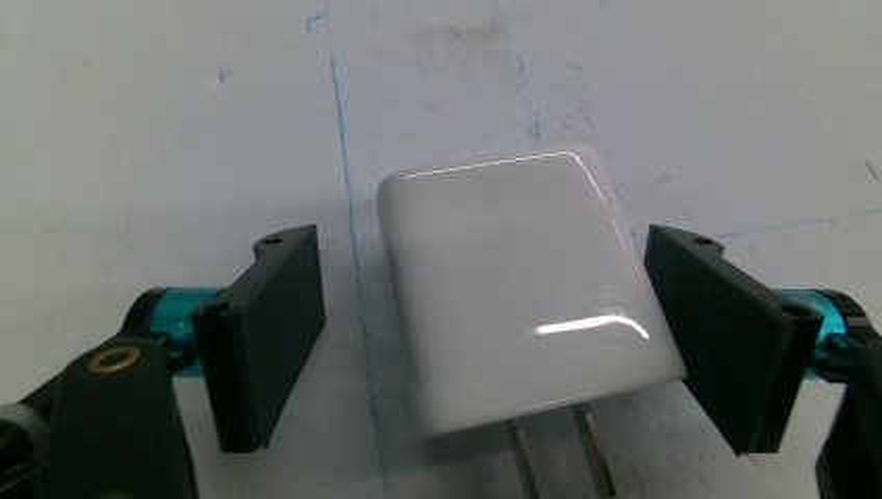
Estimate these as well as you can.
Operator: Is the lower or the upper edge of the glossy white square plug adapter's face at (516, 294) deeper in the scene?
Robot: the upper edge
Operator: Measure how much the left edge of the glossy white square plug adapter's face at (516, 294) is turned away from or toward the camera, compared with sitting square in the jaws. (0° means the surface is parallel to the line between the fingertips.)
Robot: 2° toward the camera
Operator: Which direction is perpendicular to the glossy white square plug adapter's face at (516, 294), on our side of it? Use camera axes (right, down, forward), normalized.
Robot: (0.03, -0.39, -0.92)
